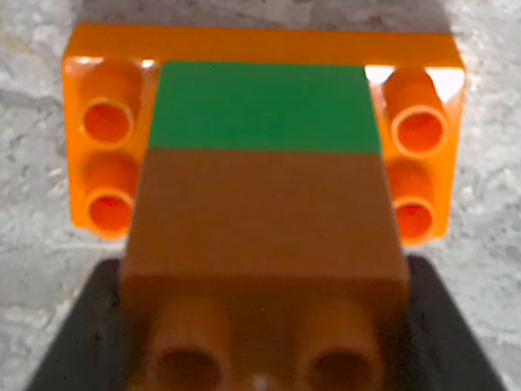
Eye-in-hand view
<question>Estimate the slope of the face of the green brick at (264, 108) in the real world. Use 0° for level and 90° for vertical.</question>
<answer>89°</answer>
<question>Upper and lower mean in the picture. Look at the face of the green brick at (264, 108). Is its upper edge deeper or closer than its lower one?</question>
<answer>Deeper</answer>
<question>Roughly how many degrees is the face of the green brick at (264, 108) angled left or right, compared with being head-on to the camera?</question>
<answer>3° right</answer>
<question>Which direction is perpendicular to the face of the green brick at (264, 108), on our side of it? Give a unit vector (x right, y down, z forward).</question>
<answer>(0.03, -0.74, -0.67)</answer>
